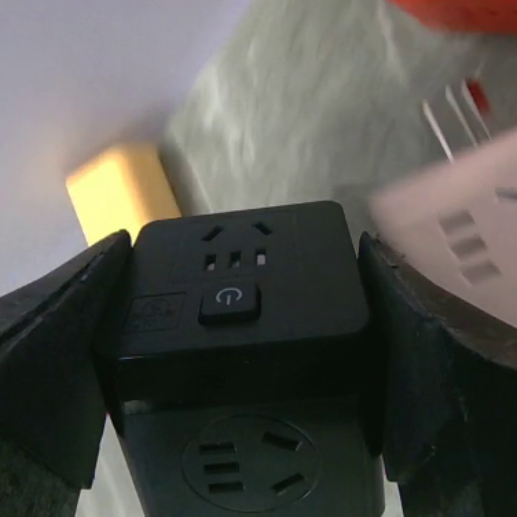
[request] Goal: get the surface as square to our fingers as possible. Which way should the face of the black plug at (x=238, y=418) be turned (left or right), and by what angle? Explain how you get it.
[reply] Normal (right, down, forward): (-0.02, 0.40, -0.92)
Fingers: (0.01, -0.85, 0.53)
Result: 0°.
